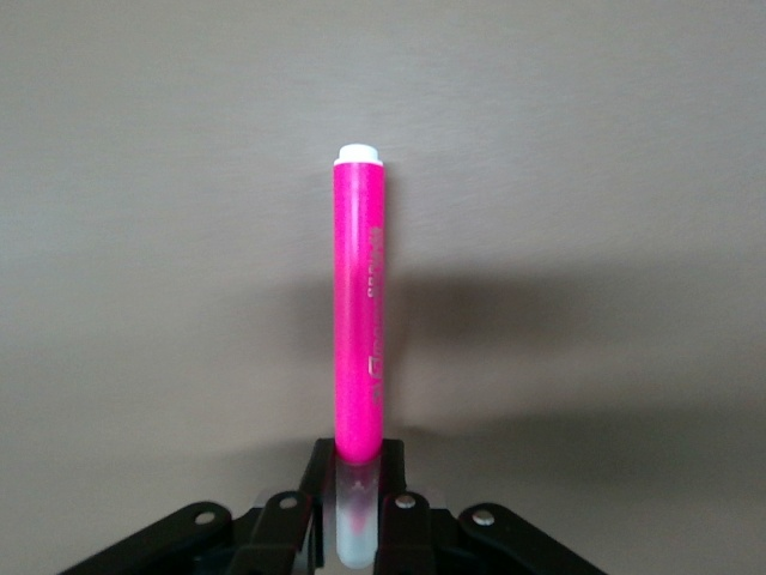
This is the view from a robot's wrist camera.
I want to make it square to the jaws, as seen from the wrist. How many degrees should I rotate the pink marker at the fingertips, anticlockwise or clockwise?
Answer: turn it 2 deg anticlockwise
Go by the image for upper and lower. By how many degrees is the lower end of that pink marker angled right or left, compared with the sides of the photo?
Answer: 0 deg
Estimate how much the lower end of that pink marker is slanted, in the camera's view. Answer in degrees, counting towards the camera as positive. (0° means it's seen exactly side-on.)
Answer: -11
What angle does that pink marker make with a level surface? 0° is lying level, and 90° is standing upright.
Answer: 1 deg
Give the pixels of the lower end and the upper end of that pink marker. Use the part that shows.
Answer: (359, 463) and (358, 144)
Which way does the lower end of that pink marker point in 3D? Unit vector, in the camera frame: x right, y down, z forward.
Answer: x=-0.01, y=0.99, z=0.14
